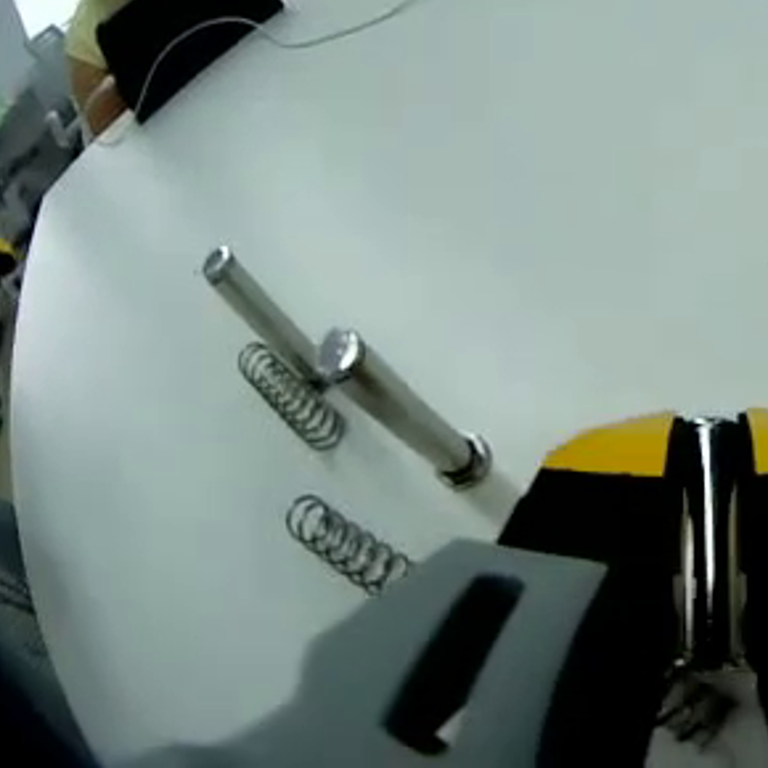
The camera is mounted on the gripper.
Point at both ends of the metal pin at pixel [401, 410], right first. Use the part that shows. [483, 478] and [326, 335]
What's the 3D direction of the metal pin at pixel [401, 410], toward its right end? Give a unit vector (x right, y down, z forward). x=0.51, y=0.49, z=0.71
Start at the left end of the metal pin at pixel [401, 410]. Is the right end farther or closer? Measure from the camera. Farther
